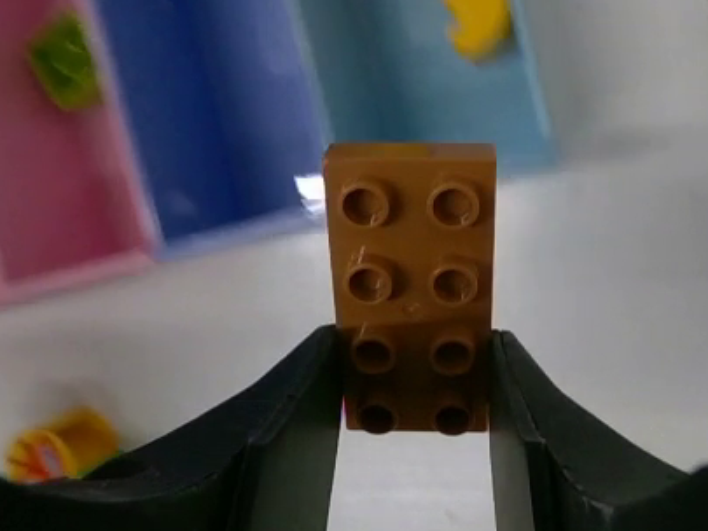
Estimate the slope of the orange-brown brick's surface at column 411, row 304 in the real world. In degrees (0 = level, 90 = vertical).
20°
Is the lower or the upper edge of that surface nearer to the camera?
upper
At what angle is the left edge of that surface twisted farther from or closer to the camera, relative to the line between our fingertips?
closer by 1°
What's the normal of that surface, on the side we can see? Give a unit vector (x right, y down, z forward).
[-0.11, 0.42, -0.90]
